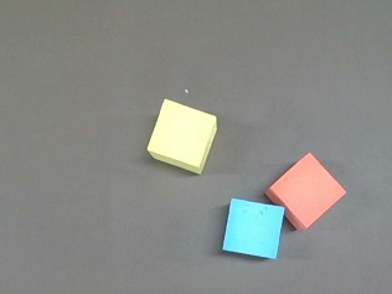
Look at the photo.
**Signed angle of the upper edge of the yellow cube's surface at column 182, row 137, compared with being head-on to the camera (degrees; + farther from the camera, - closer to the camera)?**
12

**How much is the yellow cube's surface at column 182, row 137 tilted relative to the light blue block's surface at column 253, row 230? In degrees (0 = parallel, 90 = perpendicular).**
0°.

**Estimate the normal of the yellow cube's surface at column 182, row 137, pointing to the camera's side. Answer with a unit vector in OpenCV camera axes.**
x=-0.06, y=-0.19, z=-0.98

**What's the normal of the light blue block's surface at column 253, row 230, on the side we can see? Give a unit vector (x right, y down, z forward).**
x=-0.06, y=-0.20, z=-0.98

